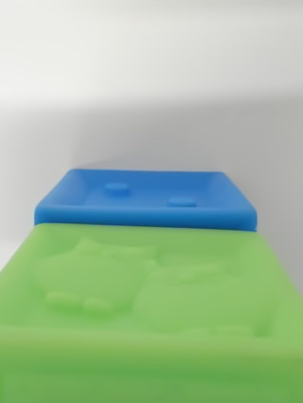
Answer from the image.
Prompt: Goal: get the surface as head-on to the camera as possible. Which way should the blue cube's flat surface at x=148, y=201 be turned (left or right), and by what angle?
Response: Turn it left by 3°.

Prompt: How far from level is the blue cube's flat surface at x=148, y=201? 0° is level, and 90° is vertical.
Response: 89°.

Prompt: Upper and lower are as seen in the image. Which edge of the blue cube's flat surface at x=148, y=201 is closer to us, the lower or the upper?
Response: Lower.

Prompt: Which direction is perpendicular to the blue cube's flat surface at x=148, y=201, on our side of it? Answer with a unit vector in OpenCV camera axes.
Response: [0.02, -0.97, -0.25]

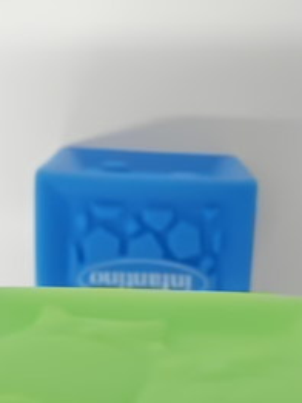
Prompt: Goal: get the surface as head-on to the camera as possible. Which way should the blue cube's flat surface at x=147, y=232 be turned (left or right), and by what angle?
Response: Turn it right by 2°.

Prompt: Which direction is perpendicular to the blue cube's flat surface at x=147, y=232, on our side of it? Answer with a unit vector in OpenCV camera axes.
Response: [-0.03, 0.23, -0.97]

